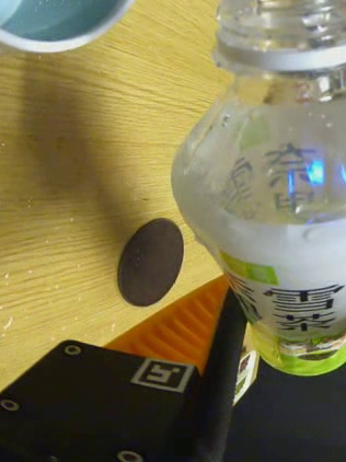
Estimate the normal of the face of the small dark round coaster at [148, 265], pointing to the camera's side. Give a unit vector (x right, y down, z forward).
x=0.82, y=0.22, z=-0.52

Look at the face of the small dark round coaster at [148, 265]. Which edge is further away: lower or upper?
lower

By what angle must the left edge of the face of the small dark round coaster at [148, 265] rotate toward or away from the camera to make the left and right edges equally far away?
turn it away from the camera by 55°

